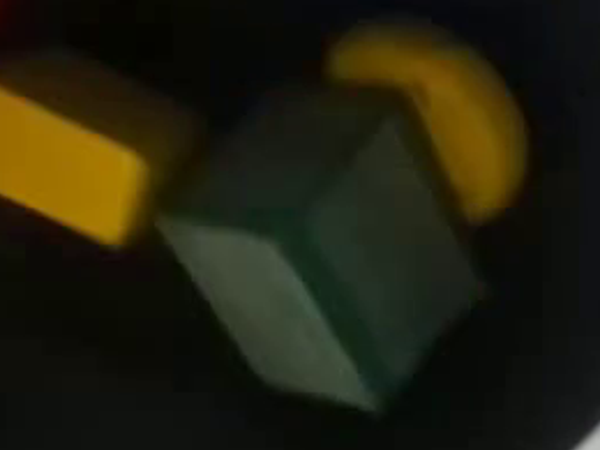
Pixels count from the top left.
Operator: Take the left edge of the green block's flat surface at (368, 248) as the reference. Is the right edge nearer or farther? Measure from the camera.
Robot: farther
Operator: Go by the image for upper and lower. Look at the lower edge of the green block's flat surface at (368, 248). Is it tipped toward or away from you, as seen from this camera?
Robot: away
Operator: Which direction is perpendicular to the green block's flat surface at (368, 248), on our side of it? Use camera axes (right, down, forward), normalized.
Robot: x=0.66, y=0.17, z=-0.73
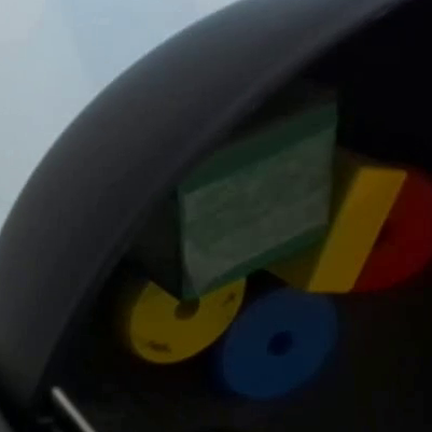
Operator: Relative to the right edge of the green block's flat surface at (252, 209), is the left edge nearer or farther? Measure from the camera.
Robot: nearer
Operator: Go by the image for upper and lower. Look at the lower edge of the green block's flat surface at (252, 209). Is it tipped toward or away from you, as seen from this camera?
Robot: away
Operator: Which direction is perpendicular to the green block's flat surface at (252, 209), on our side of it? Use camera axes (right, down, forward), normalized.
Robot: x=0.64, y=0.46, z=-0.62
